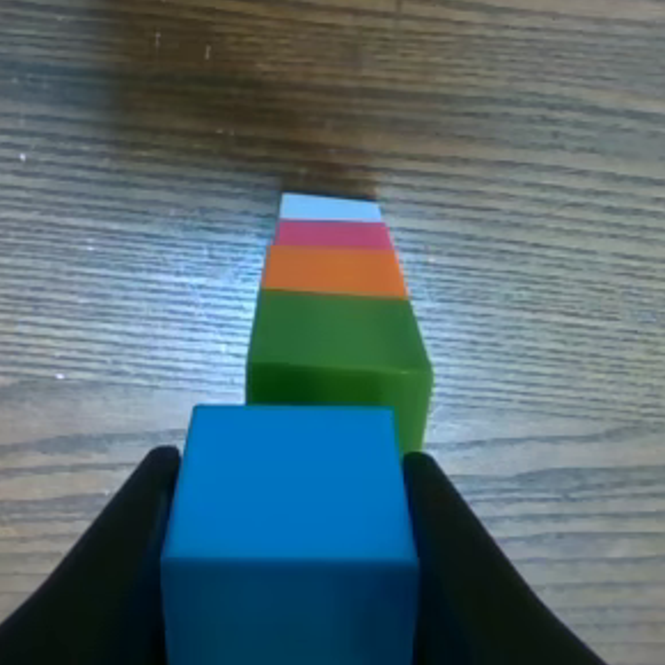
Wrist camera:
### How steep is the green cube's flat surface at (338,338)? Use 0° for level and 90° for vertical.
85°

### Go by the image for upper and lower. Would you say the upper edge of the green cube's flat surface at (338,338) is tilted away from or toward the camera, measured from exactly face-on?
away from the camera

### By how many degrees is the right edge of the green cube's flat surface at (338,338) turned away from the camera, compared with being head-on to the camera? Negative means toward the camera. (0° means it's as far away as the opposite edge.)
6

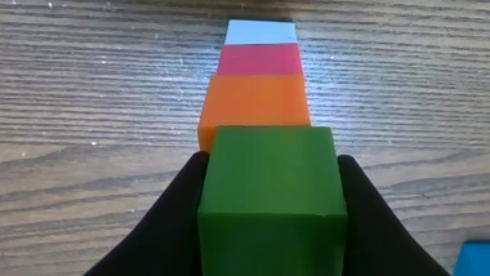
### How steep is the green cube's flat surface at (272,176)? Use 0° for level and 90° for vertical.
81°

